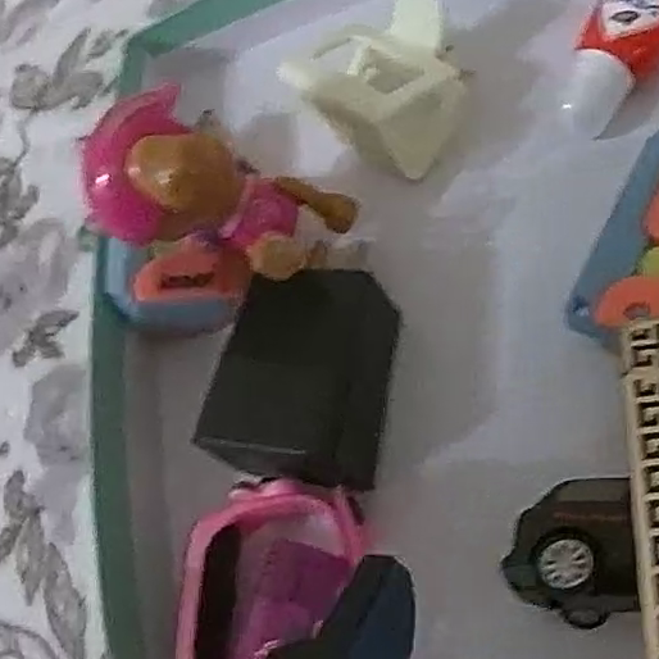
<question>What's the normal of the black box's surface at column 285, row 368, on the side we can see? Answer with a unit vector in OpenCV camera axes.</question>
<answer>(-0.39, -0.47, -0.79)</answer>
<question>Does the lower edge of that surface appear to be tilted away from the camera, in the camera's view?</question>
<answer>No</answer>
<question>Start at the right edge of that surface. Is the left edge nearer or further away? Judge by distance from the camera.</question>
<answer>Further away</answer>
